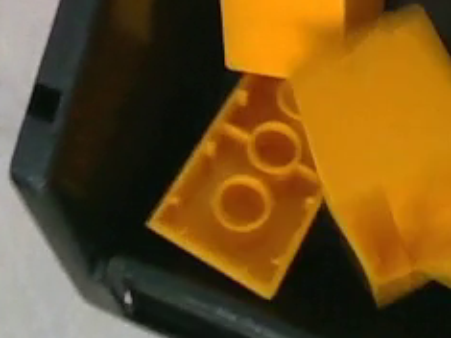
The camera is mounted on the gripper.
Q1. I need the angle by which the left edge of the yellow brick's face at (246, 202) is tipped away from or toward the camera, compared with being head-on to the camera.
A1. Away by 9 degrees.

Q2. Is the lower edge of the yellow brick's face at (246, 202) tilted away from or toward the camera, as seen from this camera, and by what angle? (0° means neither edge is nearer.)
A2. Toward by 4 degrees.

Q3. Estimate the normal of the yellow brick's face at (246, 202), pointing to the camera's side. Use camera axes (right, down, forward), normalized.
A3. x=-0.17, y=-0.11, z=-0.98

